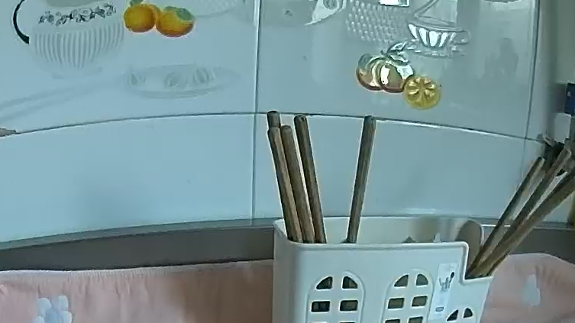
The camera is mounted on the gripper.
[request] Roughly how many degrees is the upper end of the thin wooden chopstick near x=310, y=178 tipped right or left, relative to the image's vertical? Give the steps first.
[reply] Ends: upper x=299, y=114; lower x=321, y=243
Result: 10° left
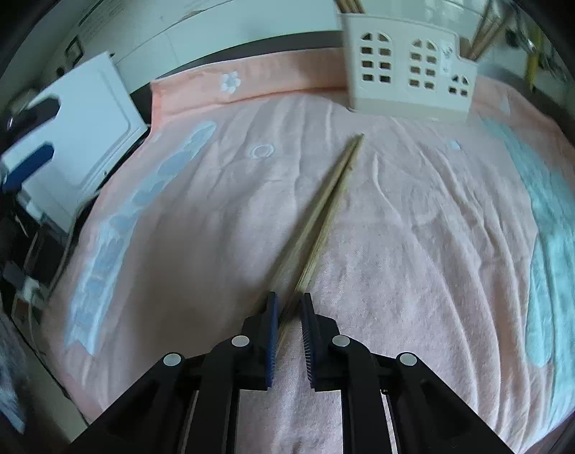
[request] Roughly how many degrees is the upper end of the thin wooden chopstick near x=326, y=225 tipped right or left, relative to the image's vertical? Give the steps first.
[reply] Ends: upper x=360, y=133; lower x=287, y=317
Result: 22° right
